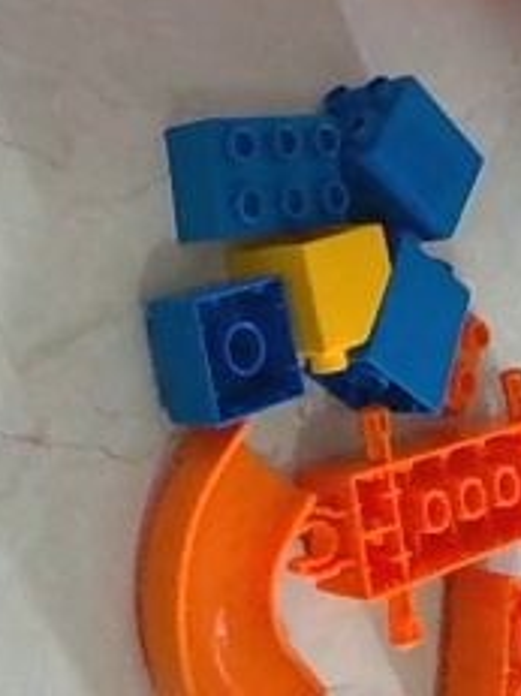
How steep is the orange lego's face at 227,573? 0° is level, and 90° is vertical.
4 deg

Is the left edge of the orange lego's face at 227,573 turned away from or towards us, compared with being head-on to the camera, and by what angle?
36 deg towards

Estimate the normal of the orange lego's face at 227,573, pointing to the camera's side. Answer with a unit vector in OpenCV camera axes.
x=0.61, y=-0.02, z=-0.79

